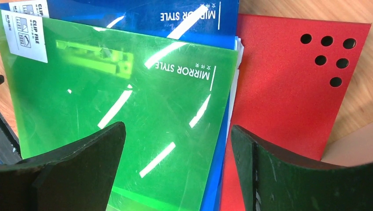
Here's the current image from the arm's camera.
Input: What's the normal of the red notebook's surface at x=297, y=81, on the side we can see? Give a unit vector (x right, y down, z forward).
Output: [-0.32, 0.20, -0.93]
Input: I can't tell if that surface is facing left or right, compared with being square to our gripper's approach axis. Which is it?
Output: left
